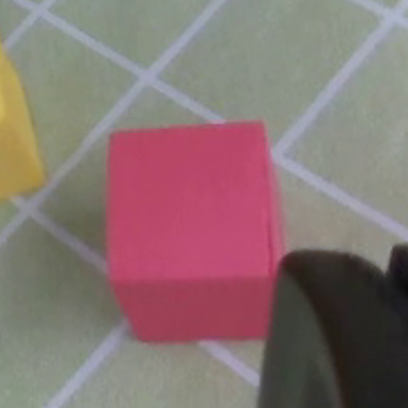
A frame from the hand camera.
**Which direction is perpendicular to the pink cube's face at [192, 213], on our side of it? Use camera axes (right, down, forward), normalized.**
[-0.15, -0.42, -0.90]

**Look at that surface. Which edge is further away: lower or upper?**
upper

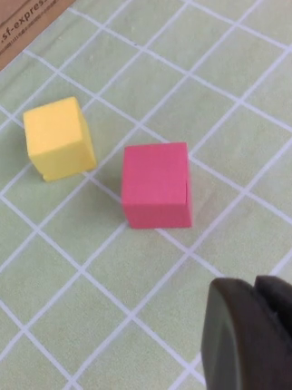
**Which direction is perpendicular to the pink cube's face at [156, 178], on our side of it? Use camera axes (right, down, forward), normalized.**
[-0.14, -0.39, -0.91]

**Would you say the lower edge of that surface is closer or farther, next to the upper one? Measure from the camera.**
closer

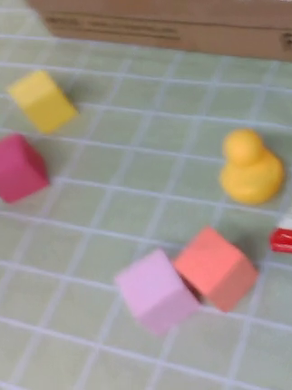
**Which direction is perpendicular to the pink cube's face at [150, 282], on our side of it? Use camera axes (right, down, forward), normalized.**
[-0.33, -0.53, -0.78]

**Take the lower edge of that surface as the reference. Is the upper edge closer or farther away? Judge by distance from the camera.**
farther away

